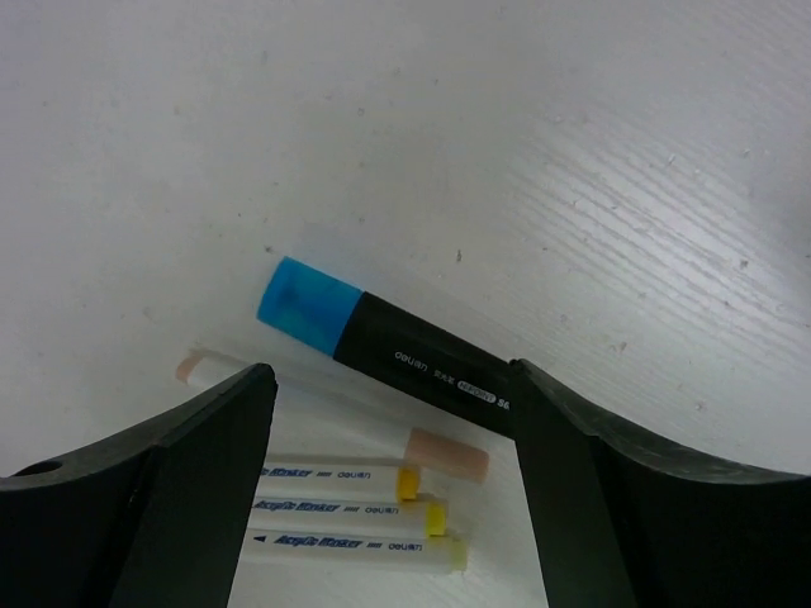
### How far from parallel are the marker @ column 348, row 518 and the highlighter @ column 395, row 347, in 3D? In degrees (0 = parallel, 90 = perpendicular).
28 deg

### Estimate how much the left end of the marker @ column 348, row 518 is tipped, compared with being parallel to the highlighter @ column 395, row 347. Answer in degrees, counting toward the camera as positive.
-18

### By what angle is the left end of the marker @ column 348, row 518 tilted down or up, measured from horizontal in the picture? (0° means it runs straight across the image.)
4 deg up

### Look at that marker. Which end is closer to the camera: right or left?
the right end

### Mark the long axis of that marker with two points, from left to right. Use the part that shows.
column 249, row 511 and column 445, row 524

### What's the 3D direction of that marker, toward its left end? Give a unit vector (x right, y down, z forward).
(-0.99, 0.00, 0.15)

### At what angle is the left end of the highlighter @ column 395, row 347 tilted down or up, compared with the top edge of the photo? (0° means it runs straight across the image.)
27 deg up

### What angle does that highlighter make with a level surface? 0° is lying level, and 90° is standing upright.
4 deg

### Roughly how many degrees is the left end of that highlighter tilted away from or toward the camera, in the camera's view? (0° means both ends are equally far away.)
0 deg

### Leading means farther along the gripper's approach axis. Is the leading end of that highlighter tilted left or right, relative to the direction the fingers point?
left

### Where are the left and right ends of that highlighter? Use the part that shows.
column 269, row 281 and column 523, row 412

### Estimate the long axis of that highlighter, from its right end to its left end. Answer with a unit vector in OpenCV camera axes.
(-0.89, -0.46, 0.02)

